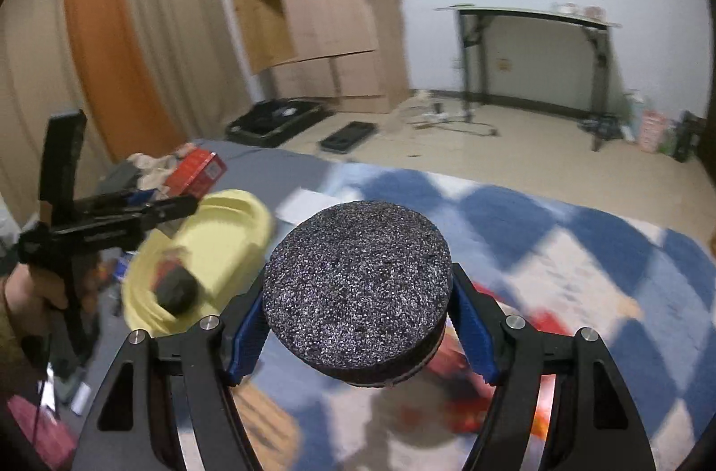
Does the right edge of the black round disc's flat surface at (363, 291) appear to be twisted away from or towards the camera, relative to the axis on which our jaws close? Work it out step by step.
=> Normal (right, down, forward): [-0.20, -0.60, -0.77]
Line between the fingertips: [1.00, 0.00, -0.02]
Result: towards
